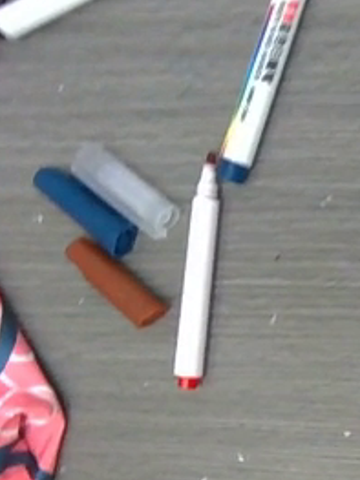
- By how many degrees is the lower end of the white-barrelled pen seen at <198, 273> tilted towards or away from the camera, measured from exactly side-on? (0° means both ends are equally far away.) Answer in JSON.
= {"direction": "none", "degrees": 0}
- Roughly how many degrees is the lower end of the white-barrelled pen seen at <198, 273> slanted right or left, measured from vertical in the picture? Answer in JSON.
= {"direction": "left", "degrees": 6}
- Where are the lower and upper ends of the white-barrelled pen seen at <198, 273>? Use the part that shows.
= <187, 388> and <210, 153>
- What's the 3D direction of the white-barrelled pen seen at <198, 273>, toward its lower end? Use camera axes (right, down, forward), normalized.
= (-0.13, 0.99, -0.05)
